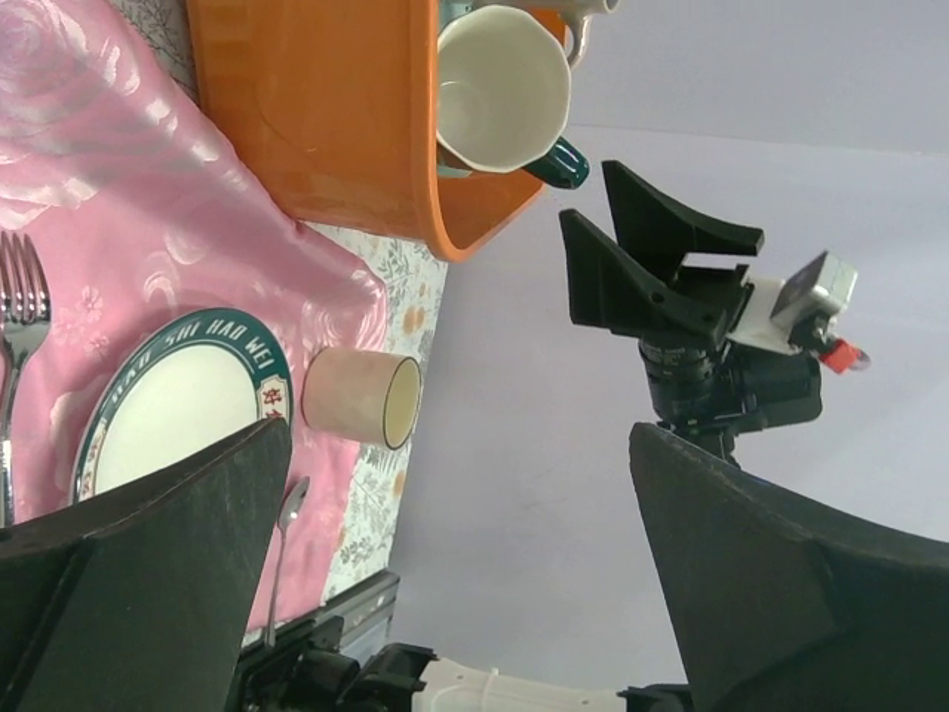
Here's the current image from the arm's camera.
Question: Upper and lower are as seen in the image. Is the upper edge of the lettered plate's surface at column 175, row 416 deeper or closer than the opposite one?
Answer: closer

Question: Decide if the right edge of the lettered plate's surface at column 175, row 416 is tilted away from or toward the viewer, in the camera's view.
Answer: away

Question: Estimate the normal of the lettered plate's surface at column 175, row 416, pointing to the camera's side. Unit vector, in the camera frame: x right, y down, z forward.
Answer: [0.96, 0.18, -0.23]

